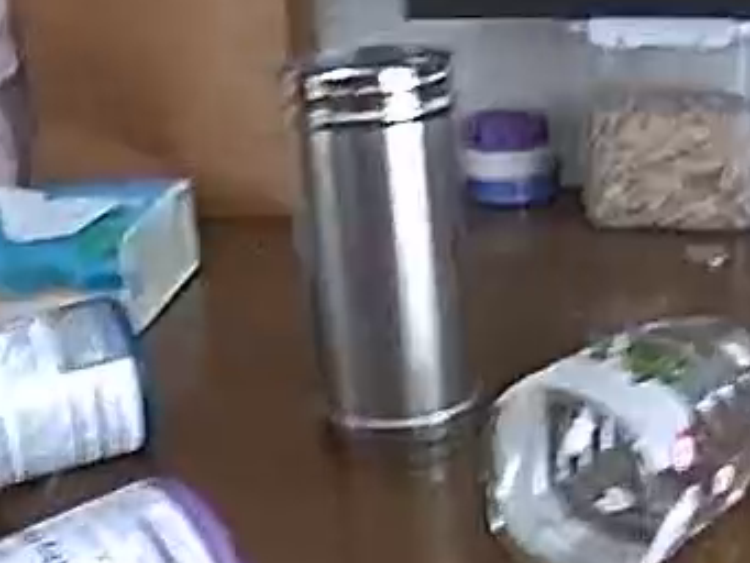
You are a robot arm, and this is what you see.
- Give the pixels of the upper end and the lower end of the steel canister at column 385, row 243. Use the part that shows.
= column 370, row 46 and column 400, row 441
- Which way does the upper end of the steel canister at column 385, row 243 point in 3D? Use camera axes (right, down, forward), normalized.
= (-0.07, -0.94, -0.32)
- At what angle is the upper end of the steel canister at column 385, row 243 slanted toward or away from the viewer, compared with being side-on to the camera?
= Toward the viewer by 18 deg.
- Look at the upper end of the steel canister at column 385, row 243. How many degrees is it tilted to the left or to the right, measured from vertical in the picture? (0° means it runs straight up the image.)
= To the left by 4 deg.
